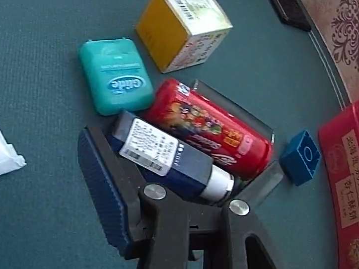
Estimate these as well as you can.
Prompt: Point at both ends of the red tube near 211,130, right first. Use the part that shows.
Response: 265,167 and 154,94

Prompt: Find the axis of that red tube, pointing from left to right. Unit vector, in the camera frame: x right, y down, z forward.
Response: [0.80, 0.49, 0.35]

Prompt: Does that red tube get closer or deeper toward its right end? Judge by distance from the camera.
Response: Deeper

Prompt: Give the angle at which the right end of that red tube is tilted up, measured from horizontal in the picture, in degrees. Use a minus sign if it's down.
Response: -33

